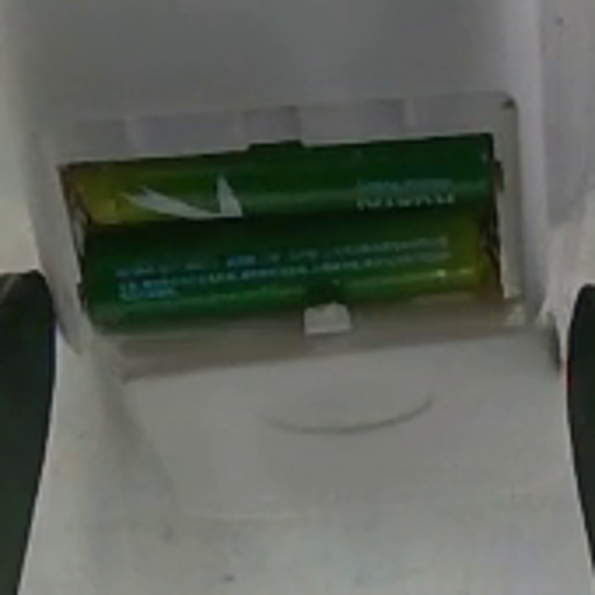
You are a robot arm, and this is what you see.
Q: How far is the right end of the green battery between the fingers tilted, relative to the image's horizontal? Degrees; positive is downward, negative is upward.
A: -5
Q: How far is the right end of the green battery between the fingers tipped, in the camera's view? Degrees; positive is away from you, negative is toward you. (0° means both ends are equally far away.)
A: -5
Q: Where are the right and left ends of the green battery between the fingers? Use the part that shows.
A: x=497, y=248 and x=84, y=285
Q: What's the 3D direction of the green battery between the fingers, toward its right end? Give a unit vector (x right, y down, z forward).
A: (0.99, -0.09, -0.08)
